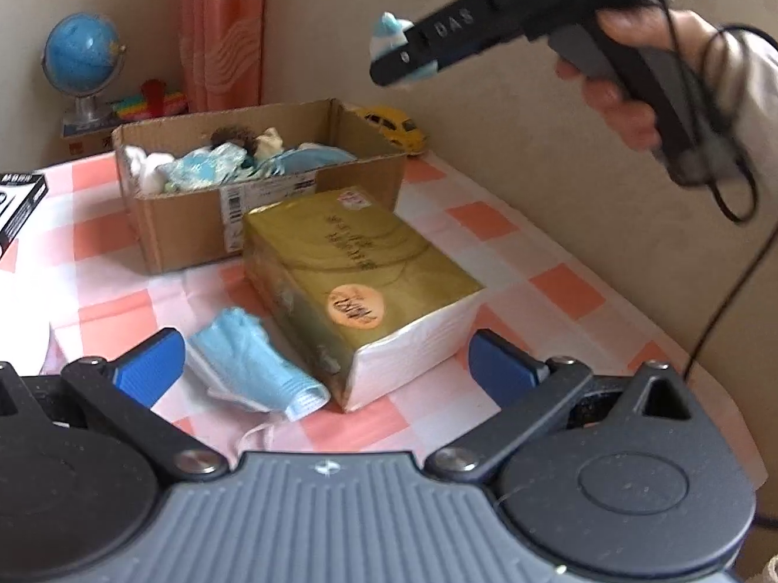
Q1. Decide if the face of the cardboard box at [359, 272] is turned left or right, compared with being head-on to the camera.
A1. right

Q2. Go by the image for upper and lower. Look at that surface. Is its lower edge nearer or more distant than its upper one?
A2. nearer

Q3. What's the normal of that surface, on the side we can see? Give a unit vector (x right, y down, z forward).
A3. x=0.17, y=-0.71, z=-0.68

